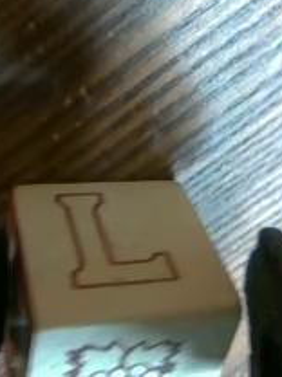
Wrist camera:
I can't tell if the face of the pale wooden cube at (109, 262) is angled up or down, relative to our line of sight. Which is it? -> Up
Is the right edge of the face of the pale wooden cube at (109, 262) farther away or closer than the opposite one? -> Farther away
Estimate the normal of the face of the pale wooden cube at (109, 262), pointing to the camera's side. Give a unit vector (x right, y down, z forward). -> (0.17, -0.80, -0.57)
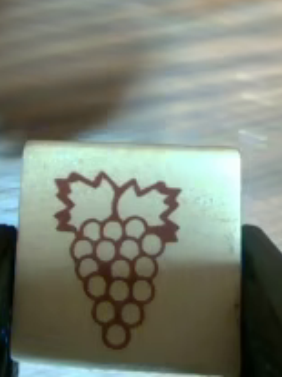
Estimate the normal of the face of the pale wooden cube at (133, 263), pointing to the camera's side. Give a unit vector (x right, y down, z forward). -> (0.00, 0.00, -1.00)
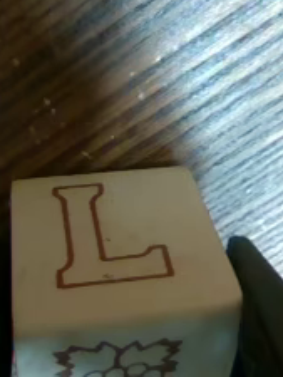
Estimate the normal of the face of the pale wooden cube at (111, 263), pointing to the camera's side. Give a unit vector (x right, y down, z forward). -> (0.08, -0.68, -0.73)
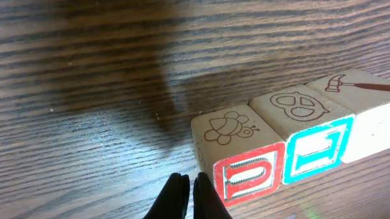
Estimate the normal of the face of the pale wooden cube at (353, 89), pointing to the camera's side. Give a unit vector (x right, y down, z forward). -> (-0.16, -0.81, -0.56)
